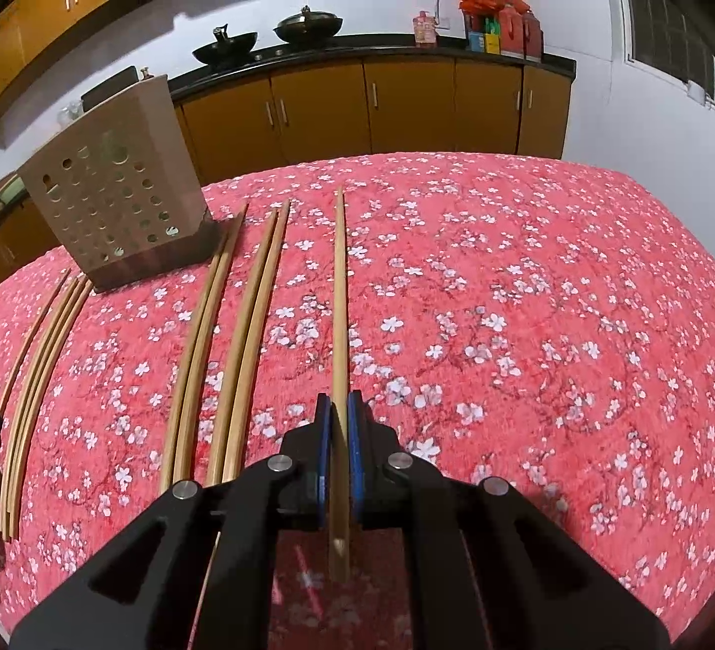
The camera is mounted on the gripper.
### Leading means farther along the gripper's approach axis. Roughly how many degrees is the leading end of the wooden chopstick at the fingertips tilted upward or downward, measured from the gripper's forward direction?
36 deg upward

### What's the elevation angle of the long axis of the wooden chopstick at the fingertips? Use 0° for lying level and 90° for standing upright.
1 deg

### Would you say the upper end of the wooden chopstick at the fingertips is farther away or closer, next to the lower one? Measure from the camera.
Farther away

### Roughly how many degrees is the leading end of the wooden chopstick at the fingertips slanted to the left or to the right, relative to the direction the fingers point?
0 deg

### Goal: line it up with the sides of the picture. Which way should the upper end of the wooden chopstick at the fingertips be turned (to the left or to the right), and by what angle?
0 deg

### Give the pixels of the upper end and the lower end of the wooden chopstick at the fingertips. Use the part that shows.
(340, 187) and (339, 581)

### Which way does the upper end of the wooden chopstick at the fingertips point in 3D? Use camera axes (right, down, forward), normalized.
[-0.03, -0.78, 0.63]

